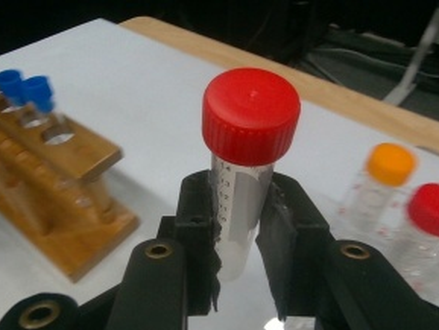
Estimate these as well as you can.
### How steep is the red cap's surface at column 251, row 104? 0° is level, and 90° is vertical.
10 degrees

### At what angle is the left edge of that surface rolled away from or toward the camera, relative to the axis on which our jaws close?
toward the camera by 2 degrees

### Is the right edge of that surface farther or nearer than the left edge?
farther

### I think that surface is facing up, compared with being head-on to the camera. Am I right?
yes

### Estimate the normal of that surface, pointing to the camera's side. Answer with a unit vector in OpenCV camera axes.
x=0.07, y=-0.60, z=-0.80

